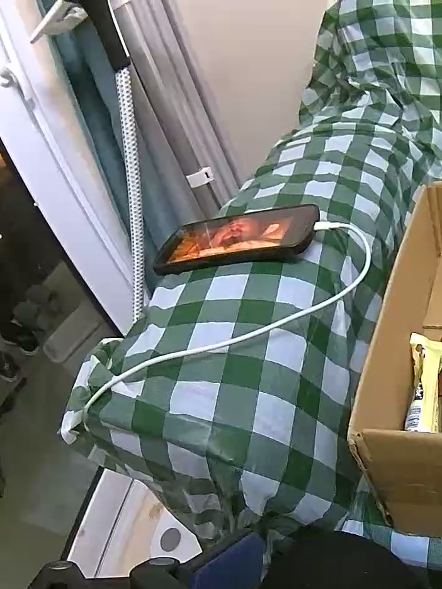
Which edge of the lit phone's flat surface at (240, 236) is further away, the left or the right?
left
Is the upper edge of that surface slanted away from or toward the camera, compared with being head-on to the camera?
away
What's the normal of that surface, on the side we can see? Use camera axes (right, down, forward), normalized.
[-0.36, -0.76, -0.54]
